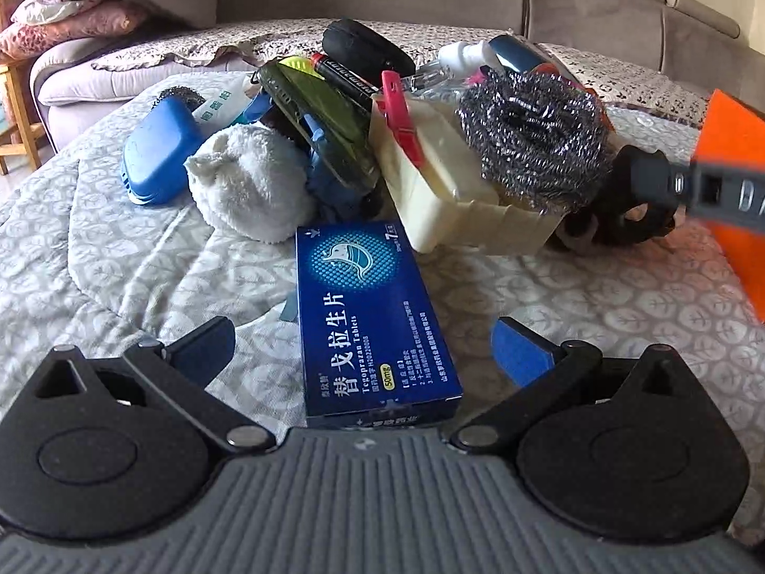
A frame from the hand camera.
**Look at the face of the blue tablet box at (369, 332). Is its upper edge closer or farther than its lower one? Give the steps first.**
Normal (right, down, forward): [0.10, -0.69, -0.72]
Result: Farther.

